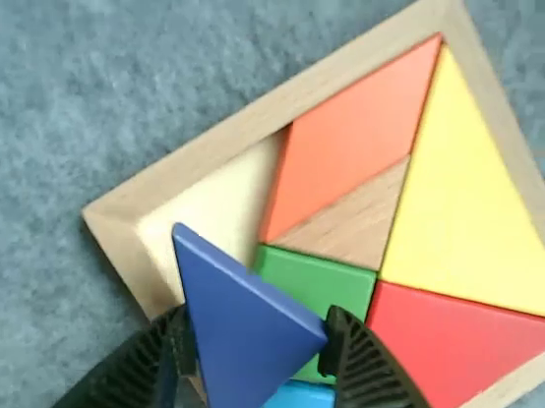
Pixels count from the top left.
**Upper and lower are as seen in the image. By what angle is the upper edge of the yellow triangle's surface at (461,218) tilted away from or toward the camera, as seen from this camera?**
toward the camera by 3°

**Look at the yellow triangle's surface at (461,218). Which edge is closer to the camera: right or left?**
the left edge

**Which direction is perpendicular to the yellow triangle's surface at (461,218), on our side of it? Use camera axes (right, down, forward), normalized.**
(0.20, 0.01, -0.98)

